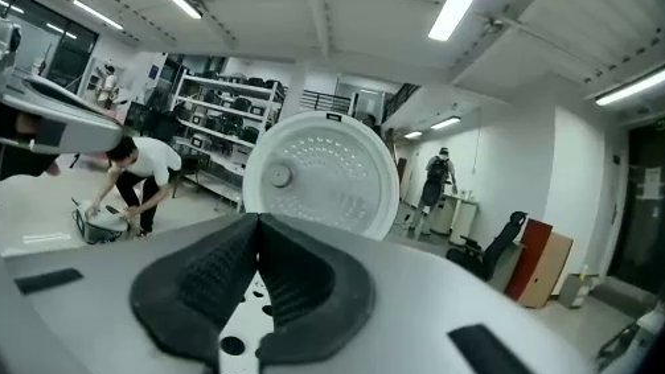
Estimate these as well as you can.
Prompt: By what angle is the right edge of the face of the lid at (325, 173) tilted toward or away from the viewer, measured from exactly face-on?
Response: Toward by 8°

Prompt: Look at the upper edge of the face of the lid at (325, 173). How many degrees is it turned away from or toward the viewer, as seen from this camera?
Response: Toward by 1°

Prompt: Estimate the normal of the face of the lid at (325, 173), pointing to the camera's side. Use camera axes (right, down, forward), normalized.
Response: x=-0.10, y=0.07, z=-0.99

